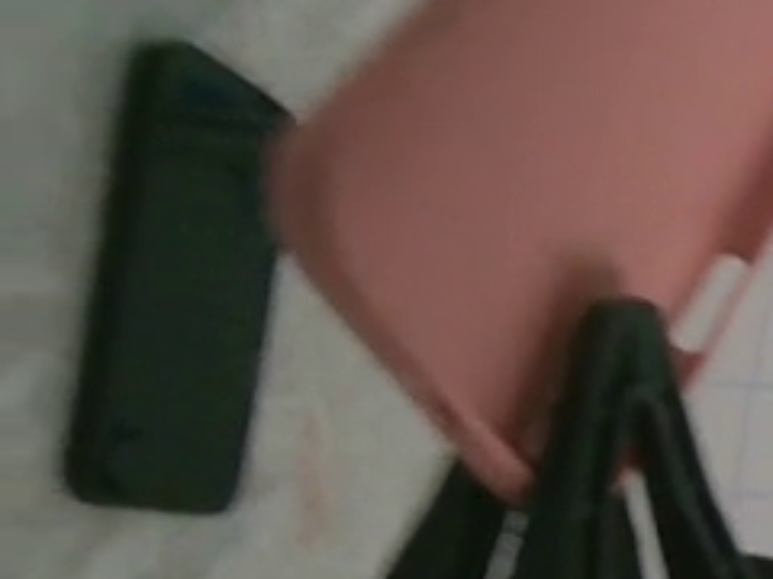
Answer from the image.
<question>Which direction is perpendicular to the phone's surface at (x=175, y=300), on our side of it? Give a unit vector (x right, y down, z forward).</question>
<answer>[0.87, 0.03, -0.50]</answer>
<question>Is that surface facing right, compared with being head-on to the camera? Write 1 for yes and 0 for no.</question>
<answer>1</answer>
